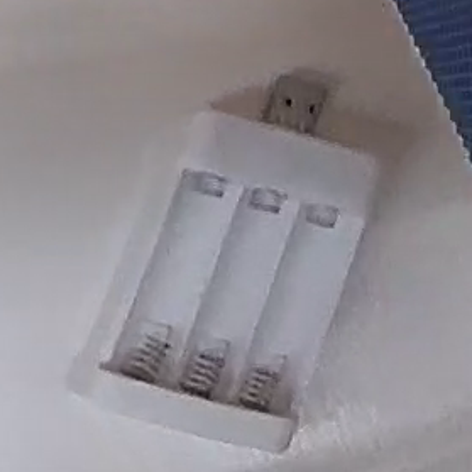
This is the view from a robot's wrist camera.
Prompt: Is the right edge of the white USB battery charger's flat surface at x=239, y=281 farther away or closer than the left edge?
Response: farther away

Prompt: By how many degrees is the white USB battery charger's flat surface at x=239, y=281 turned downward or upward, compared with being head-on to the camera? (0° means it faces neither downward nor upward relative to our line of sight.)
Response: down by 6°

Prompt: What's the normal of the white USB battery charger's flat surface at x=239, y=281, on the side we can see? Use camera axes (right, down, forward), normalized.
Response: (0.21, 0.05, -0.98)

